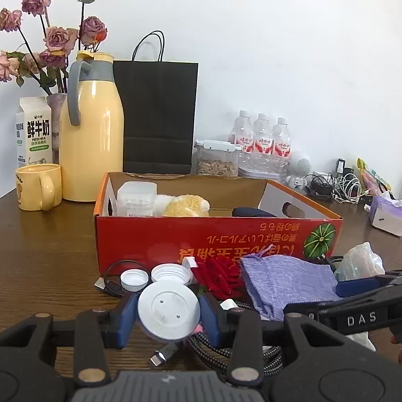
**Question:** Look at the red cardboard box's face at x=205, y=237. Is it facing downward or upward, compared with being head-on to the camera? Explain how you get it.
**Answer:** Normal (right, down, forward): x=0.28, y=0.34, z=-0.90
Result: Downward.

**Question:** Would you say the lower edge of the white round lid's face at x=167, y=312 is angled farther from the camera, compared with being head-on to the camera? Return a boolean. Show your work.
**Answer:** Normal (right, down, forward): x=0.18, y=-0.68, z=-0.71
Result: False

